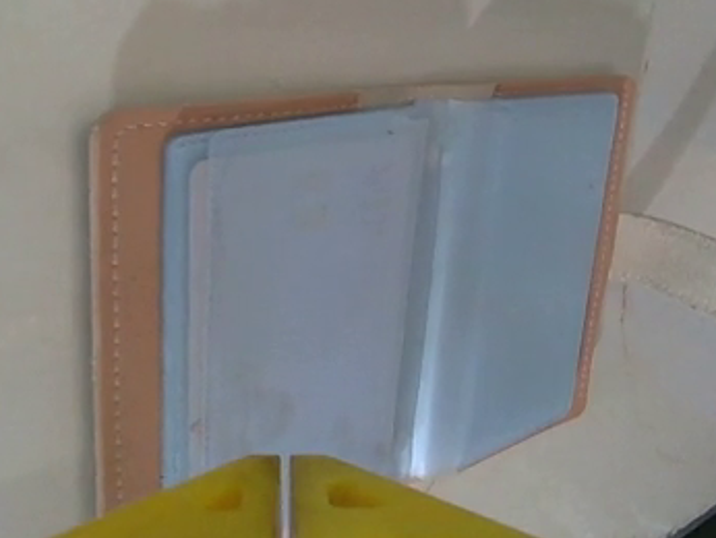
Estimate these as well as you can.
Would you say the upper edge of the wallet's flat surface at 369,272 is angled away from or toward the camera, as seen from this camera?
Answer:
Toward the camera
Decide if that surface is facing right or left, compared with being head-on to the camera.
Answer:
Right
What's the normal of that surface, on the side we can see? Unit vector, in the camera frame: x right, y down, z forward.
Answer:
[0.67, 0.28, -0.68]
